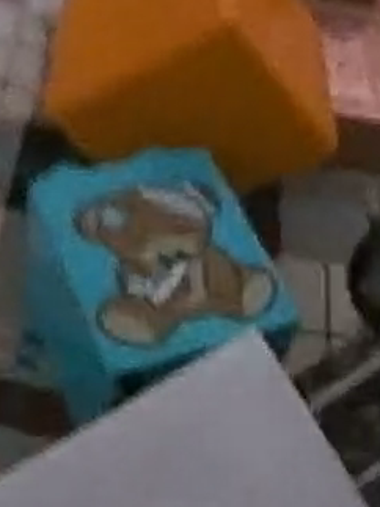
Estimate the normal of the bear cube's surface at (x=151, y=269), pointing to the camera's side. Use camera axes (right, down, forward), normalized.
x=0.15, y=-0.63, z=-0.76
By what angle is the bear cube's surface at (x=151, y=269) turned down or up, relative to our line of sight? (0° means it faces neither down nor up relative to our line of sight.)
38 degrees up
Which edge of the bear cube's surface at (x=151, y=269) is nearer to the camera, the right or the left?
the left edge
